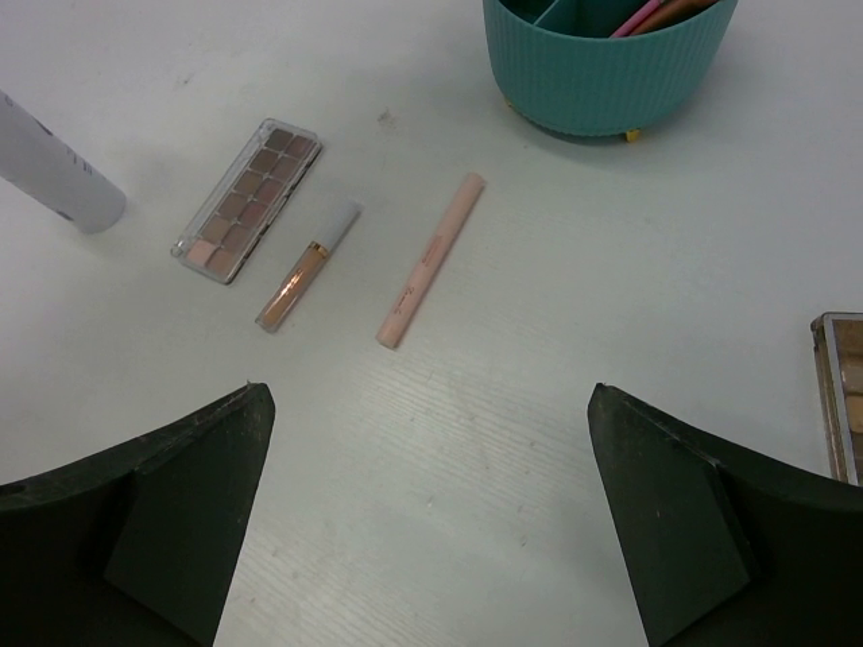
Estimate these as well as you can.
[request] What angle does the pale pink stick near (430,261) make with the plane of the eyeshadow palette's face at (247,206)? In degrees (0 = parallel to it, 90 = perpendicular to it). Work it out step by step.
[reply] Ends: lower (383,345); upper (478,175)
Axis, upper to lower (right, down, forward): [-0.46, 0.85, -0.25]
Other normal: [-0.19, -0.36, -0.91]
Result: 0 degrees
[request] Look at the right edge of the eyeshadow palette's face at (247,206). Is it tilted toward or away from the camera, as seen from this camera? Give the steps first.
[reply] Normal (right, down, forward): [-0.19, -0.36, -0.91]
Result: Toward the camera
